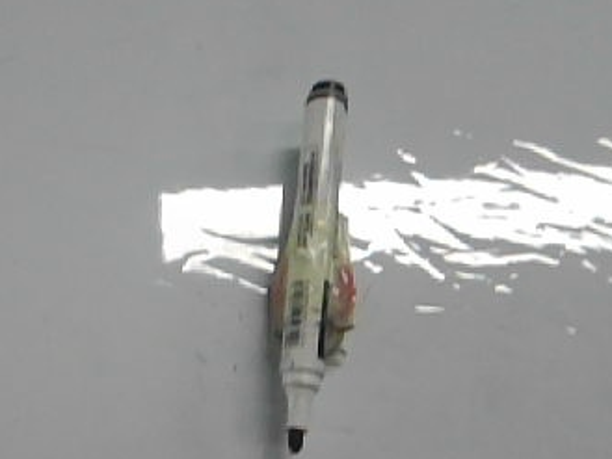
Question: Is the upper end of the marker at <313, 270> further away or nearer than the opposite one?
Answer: further away

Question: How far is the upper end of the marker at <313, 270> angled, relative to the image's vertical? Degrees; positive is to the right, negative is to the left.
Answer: 5

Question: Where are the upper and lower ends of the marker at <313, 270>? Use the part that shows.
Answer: <329, 80> and <297, 452>

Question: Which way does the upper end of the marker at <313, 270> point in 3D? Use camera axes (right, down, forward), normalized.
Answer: (0.07, -0.90, 0.43)

